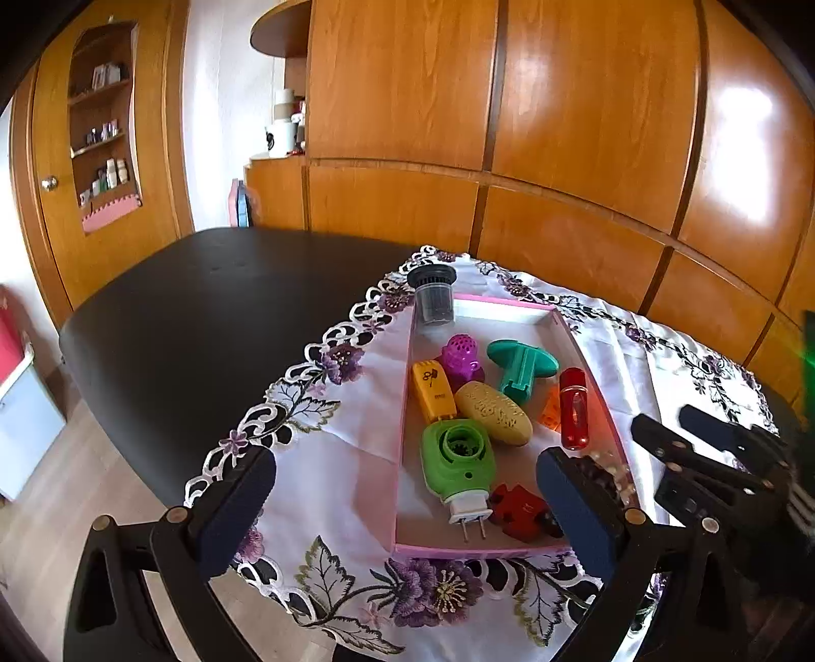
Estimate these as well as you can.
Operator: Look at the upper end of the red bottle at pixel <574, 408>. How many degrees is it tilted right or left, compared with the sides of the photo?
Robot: Left by 2 deg.
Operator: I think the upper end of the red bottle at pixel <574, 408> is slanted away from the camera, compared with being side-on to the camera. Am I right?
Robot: Yes.
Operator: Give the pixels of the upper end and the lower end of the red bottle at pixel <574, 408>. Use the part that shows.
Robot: <571, 367> and <574, 450>
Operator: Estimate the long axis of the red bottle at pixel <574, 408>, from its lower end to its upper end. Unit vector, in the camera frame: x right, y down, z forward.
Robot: [0.17, -0.83, 0.53]
